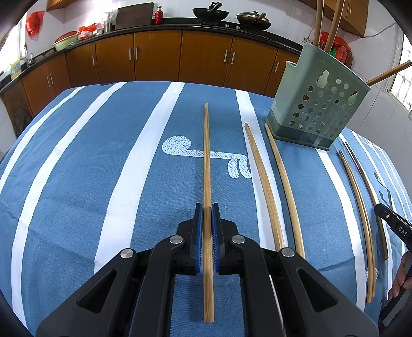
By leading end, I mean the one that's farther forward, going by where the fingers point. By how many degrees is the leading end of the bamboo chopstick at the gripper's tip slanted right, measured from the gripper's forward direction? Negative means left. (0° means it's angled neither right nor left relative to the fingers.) -1
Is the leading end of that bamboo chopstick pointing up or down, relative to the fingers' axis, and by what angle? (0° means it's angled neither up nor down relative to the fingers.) up by 35 deg
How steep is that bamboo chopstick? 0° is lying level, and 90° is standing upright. 1 deg
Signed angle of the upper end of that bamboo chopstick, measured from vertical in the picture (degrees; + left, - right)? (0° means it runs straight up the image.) 1
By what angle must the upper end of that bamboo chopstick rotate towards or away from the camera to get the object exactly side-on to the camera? turn it towards the camera by 40 deg
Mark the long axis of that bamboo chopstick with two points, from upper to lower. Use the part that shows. (205,103) and (208,322)
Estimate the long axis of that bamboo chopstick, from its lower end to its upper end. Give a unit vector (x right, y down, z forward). x=-0.01, y=-0.77, z=0.64
